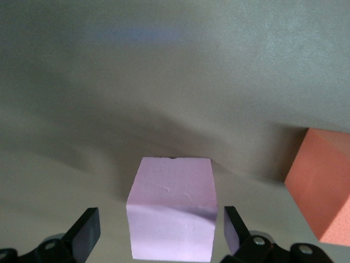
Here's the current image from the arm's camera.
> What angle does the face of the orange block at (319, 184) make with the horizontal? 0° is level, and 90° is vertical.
89°
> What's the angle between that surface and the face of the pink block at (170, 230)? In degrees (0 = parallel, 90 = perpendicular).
89°
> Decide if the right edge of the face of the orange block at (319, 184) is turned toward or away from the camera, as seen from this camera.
toward
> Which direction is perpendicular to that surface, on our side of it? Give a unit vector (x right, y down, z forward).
x=-0.99, y=-0.15, z=-0.03
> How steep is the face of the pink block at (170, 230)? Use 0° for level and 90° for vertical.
1°
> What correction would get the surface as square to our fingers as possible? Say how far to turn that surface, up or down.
turn it up by 18°
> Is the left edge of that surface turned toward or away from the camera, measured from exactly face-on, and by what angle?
away by 6°
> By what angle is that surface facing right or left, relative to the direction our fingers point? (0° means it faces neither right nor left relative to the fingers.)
left by 4°
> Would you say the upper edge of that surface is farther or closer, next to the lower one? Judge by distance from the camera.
closer
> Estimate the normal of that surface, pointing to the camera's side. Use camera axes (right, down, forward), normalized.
x=-0.06, y=0.42, z=-0.91
